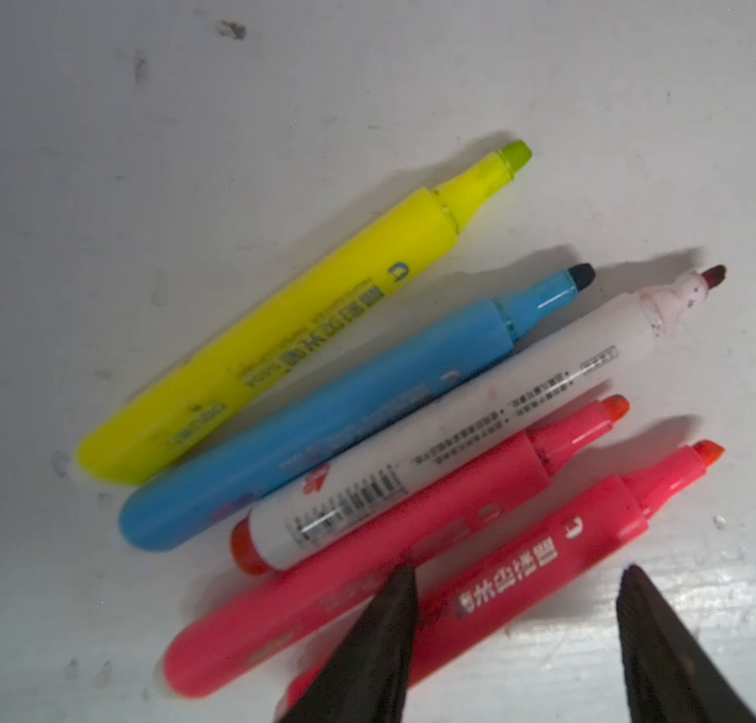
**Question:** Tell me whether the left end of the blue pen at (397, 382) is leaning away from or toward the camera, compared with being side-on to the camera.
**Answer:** away

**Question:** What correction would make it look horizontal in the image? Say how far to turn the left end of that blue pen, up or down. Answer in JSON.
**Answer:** {"turn": "up", "degrees": 30}

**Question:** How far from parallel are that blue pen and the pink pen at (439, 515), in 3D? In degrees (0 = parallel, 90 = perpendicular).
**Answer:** 1 deg

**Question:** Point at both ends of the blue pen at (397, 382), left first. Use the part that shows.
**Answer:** (126, 539) and (593, 269)

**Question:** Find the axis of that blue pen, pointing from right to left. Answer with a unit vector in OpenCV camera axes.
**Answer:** [-0.85, 0.48, 0.24]

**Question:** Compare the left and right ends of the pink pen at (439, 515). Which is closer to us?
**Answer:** the right end

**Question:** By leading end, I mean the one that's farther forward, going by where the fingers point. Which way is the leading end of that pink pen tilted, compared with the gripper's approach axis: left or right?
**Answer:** right

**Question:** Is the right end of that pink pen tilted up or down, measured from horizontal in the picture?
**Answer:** up

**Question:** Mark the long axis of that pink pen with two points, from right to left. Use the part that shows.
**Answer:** (626, 400) and (166, 683)

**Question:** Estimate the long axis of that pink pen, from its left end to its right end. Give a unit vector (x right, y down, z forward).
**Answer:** [0.85, -0.48, -0.23]

